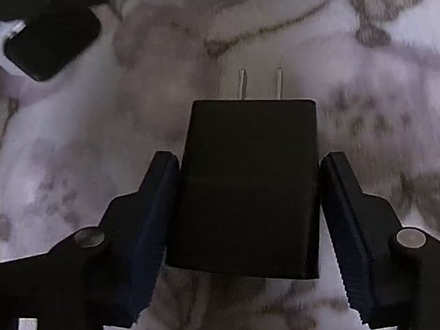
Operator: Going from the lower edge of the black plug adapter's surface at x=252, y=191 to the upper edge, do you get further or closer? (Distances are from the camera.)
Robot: further
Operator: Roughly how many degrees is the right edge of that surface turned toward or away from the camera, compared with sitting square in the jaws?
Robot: 8° toward
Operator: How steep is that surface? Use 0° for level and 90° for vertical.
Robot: 14°
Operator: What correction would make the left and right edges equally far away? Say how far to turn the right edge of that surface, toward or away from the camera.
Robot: turn it 8° away from the camera
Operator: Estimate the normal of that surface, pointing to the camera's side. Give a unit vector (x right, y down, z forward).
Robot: (-0.19, -0.40, -0.89)
